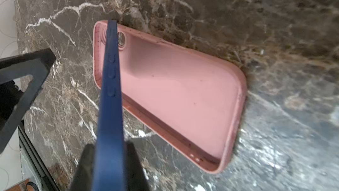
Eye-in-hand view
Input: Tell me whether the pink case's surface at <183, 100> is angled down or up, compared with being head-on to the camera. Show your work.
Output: Normal (right, down, forward): [-0.61, 0.28, -0.74]
Result: down
